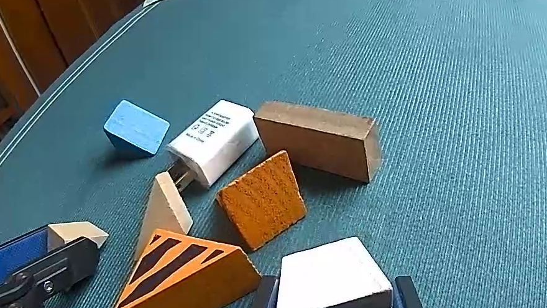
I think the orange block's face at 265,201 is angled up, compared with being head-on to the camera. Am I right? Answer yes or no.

No.

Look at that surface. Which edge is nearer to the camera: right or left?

Left.

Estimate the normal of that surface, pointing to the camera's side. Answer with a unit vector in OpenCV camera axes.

x=0.48, y=0.50, z=-0.72

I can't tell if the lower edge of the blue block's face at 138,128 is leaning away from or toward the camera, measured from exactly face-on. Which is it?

Toward.

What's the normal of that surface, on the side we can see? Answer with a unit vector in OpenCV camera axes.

x=0.48, y=-0.54, z=-0.69

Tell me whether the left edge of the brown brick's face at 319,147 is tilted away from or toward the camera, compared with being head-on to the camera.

Away.

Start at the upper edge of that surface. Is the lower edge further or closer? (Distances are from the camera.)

Further.

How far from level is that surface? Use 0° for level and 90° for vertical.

86 deg.

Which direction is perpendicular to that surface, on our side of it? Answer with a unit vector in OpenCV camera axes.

x=-0.55, y=0.63, z=-0.55

